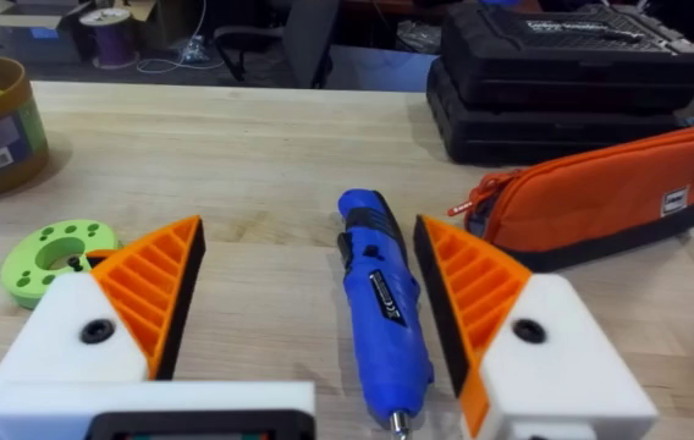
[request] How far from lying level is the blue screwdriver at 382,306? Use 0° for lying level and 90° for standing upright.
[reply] 1 deg
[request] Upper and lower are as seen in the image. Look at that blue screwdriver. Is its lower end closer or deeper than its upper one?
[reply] Closer
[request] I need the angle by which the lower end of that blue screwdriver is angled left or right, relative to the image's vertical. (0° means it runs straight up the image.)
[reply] 9 deg right
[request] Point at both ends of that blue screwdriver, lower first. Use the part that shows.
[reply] 403,439 and 364,187
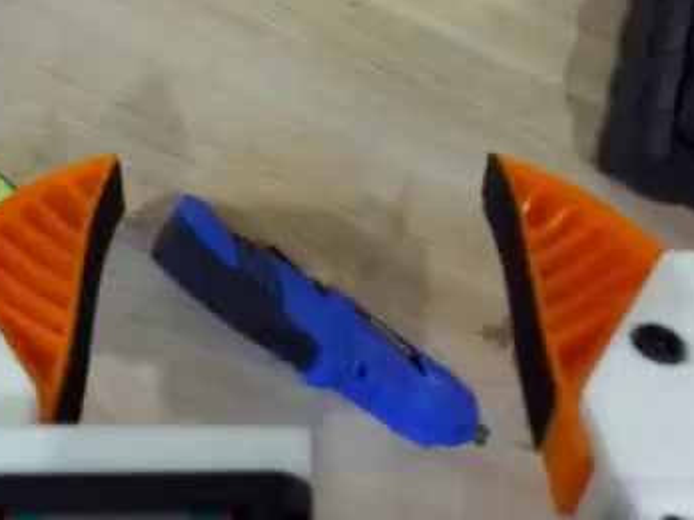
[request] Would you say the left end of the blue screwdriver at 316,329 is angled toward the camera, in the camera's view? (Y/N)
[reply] Y
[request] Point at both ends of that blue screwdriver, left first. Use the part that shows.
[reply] 162,225 and 484,442
